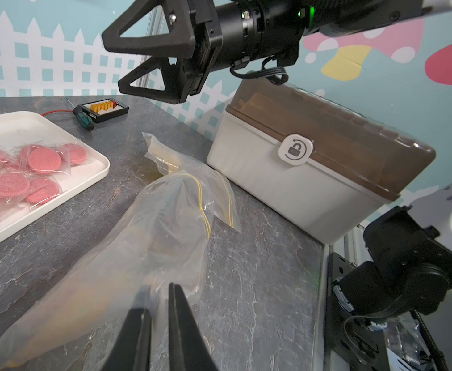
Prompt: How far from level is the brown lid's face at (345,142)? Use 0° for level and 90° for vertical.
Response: 80°.

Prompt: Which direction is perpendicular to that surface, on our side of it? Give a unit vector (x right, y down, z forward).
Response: [-0.27, 0.18, -0.95]

